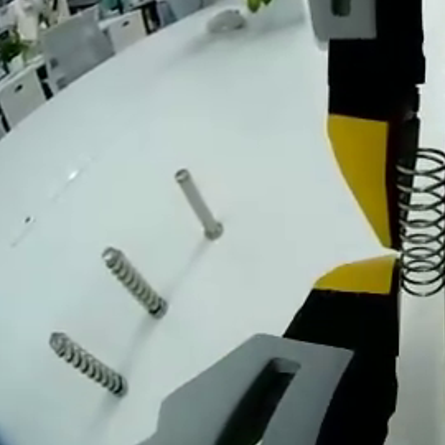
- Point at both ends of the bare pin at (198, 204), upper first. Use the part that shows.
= (180, 170) and (218, 237)
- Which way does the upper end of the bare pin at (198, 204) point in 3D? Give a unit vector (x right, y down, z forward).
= x=-0.38, y=-0.67, z=-0.64
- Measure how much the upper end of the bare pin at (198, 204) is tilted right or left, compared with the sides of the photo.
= Left by 29 degrees.
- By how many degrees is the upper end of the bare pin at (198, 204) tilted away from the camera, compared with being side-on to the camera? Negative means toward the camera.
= -36
